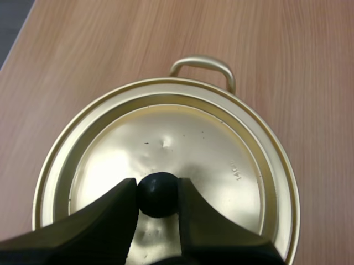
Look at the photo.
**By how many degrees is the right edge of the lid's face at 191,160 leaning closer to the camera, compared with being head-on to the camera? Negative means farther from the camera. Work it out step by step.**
Normal (right, down, forward): (-0.08, -0.22, -0.97)
Result: 1

